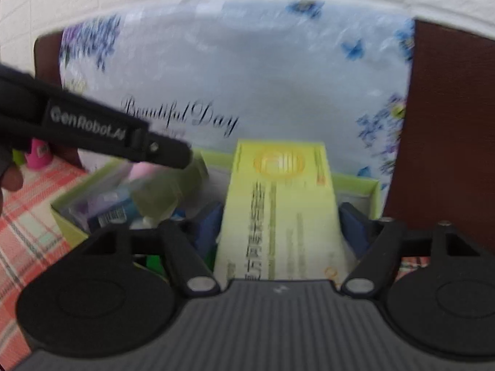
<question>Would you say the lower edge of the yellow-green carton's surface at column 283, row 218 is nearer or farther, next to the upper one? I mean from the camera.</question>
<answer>nearer</answer>
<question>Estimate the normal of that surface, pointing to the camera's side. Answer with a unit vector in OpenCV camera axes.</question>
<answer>[-0.07, -0.62, -0.78]</answer>
